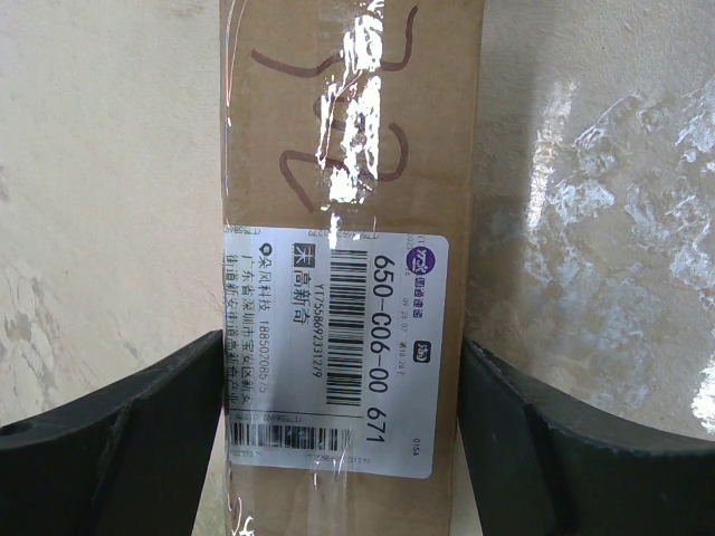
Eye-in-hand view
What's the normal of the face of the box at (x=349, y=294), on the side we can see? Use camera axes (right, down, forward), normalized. [-0.09, 0.08, -0.99]
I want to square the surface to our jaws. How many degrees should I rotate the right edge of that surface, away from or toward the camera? Turn it away from the camera by 5 degrees.
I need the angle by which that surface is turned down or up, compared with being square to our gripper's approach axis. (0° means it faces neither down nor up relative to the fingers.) Up by 43 degrees.
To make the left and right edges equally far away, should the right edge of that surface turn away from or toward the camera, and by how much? Turn it away from the camera by 6 degrees.
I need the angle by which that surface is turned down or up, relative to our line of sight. Down by 8 degrees.
